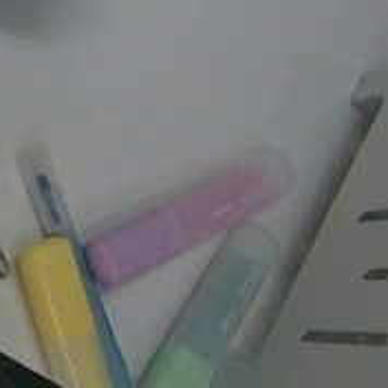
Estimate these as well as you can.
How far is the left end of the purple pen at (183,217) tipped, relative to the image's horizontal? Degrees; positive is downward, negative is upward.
28
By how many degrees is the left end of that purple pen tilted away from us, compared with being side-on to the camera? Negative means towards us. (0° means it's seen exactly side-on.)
-45
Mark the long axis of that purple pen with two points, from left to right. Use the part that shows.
(89,269) and (288,161)
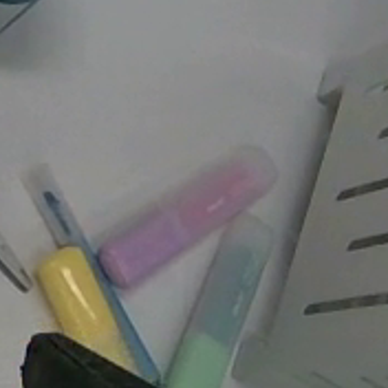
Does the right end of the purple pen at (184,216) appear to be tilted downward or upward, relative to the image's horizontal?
up
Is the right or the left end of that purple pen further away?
right
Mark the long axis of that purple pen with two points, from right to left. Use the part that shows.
(270,158) and (104,271)
